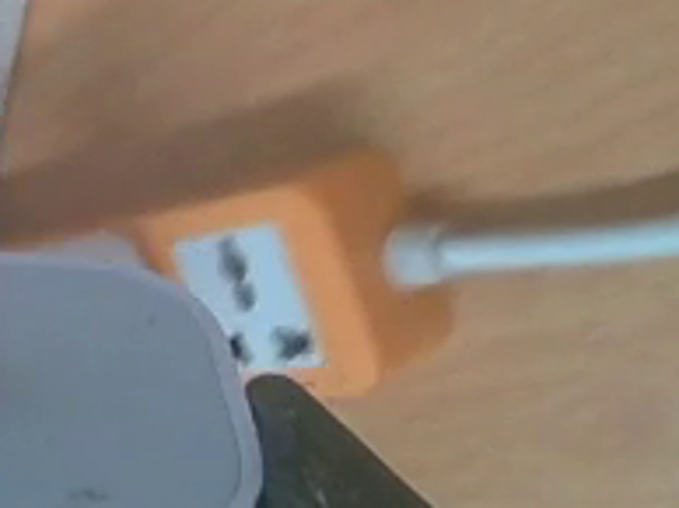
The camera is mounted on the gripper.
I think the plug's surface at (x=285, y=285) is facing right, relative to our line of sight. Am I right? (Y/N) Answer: N
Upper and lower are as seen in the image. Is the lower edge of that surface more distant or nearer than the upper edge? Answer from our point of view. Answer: More distant.
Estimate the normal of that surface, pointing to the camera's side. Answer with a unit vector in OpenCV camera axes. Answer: [-0.57, 0.31, -0.77]
